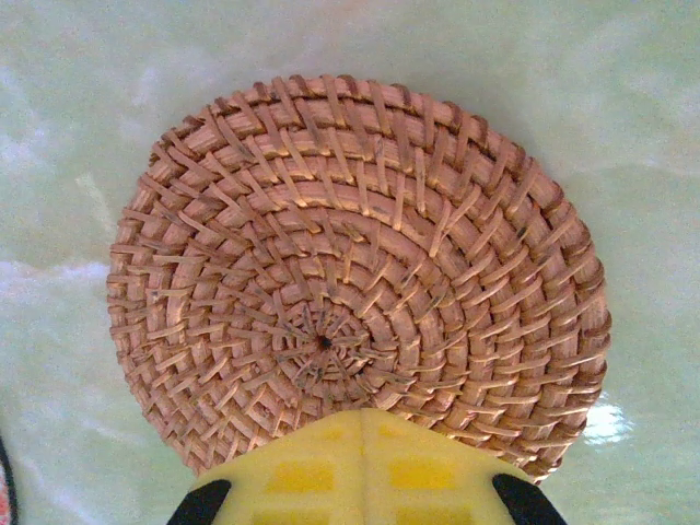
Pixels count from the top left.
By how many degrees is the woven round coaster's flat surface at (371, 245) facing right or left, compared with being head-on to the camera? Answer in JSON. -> {"direction": "left", "degrees": 7}
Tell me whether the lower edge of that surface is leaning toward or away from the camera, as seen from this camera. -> away
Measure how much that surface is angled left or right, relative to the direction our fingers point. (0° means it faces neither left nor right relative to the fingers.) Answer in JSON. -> {"direction": "left", "degrees": 9}
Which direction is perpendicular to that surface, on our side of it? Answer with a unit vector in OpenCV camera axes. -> [-0.16, 0.26, -0.95]
